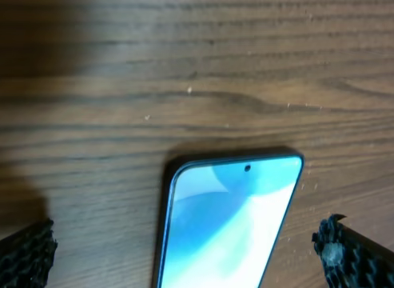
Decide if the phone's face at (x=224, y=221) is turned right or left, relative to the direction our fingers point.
right
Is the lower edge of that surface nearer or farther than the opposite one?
farther
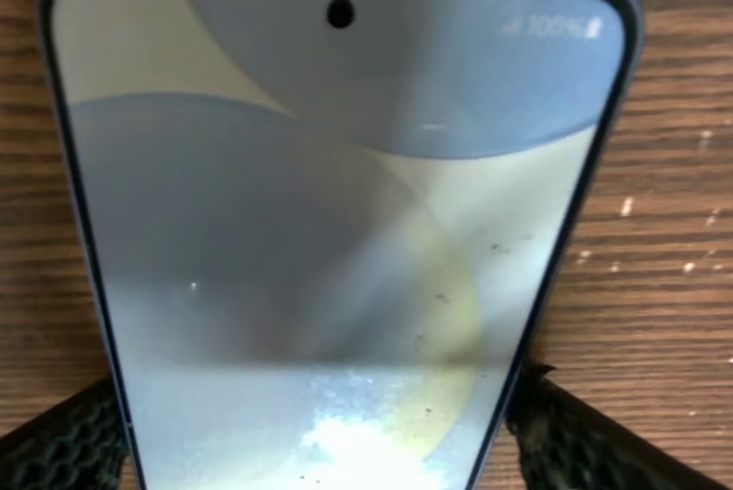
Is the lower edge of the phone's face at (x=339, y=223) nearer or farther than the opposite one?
farther
